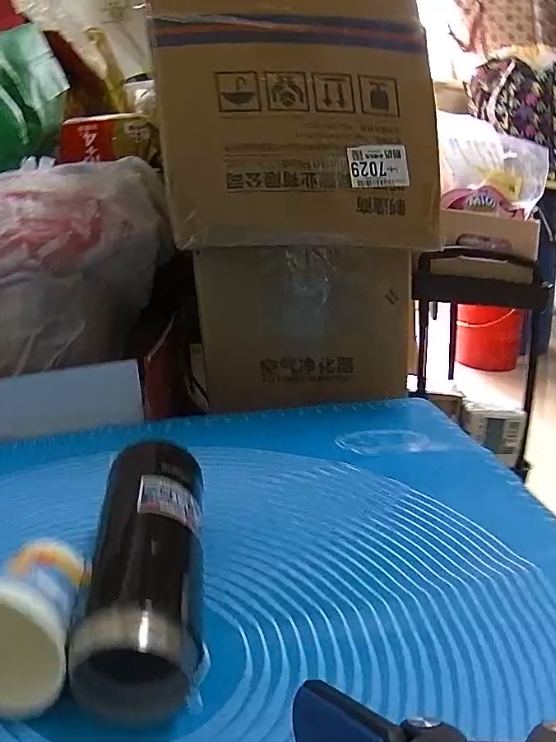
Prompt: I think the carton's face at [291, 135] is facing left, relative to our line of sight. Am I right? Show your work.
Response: Normal (right, down, forward): [0.15, 0.31, -0.94]
Result: no

